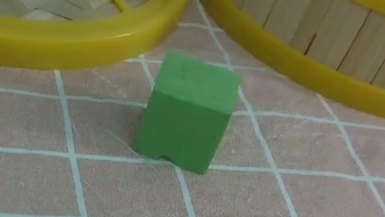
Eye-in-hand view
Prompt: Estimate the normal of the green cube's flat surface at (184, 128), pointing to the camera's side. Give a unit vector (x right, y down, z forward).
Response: x=-0.12, y=0.53, z=-0.84

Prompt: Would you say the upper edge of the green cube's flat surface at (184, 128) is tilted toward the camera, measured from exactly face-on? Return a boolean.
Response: true

